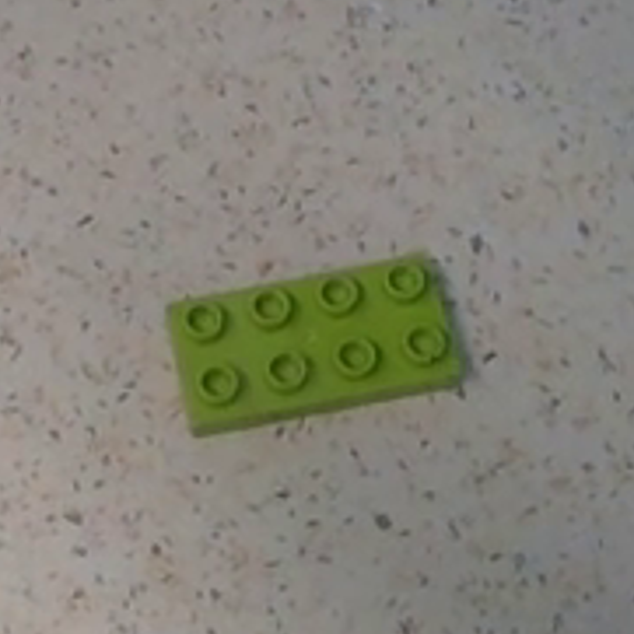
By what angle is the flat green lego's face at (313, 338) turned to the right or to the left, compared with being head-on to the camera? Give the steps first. Normal (right, down, forward): (0.07, -0.35, -0.93)
Result: to the right by 4 deg
